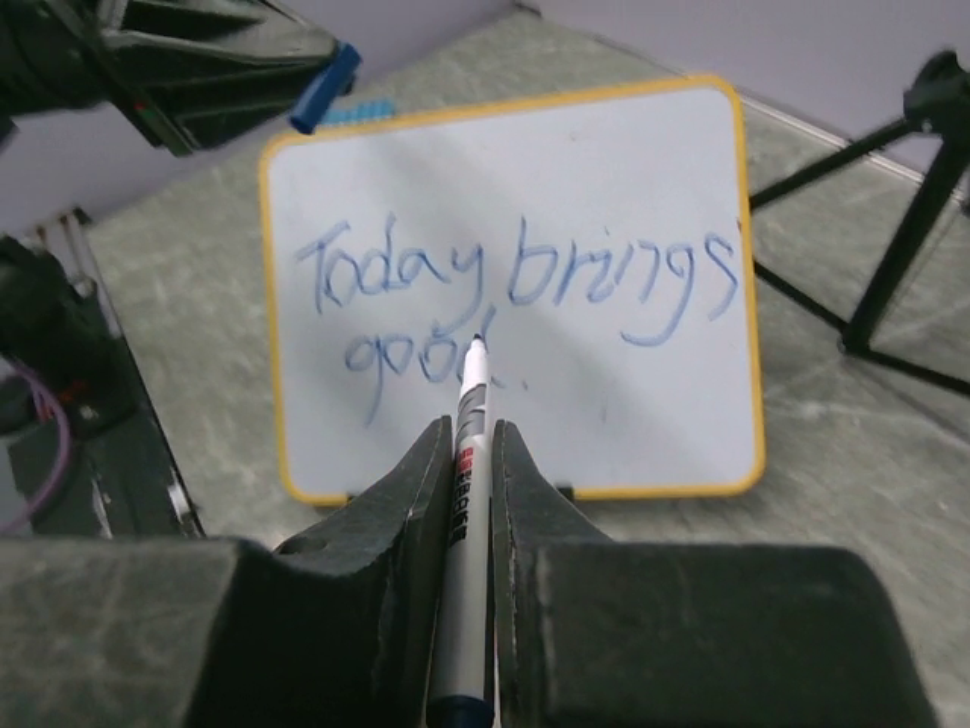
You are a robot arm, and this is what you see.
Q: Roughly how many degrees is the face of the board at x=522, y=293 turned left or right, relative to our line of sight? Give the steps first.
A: Normal (right, down, forward): x=-0.20, y=0.01, z=-0.98
Result: left by 8°
